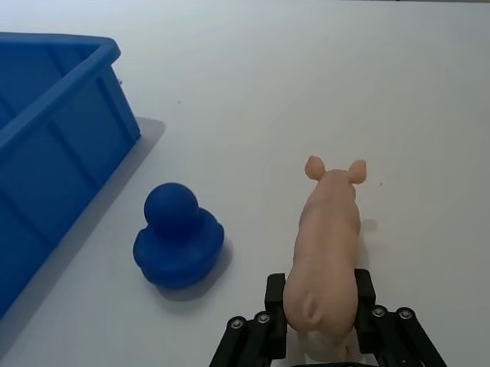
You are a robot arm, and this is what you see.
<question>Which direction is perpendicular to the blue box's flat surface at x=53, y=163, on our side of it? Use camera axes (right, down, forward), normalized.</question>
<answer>x=0.95, y=0.15, z=-0.27</answer>
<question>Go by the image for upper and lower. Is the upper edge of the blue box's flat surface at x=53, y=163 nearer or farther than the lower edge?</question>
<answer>Nearer</answer>
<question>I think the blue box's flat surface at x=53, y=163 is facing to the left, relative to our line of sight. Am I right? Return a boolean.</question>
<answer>False</answer>
